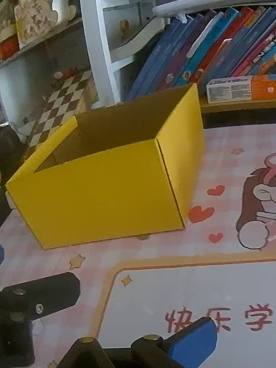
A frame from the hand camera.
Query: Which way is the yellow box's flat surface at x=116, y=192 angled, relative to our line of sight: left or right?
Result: Left
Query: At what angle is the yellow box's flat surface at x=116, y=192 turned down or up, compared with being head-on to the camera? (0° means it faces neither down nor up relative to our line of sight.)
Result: Down by 39°
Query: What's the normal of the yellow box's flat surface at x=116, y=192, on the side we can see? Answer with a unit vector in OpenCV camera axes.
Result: [-0.26, 0.57, -0.78]
